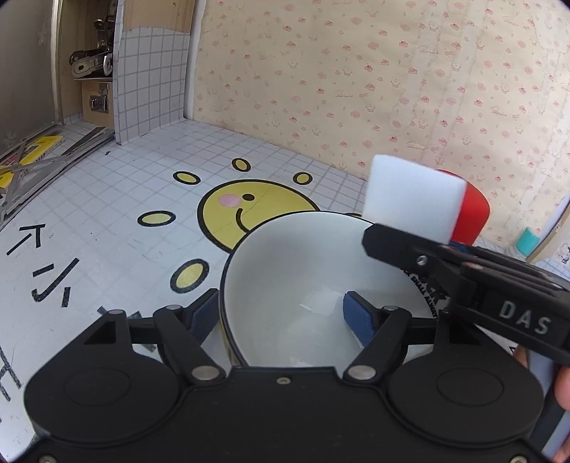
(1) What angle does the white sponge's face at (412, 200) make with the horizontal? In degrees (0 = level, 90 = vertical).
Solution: 72 degrees
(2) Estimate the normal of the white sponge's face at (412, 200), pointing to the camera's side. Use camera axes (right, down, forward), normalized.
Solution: [-0.51, 0.17, -0.84]
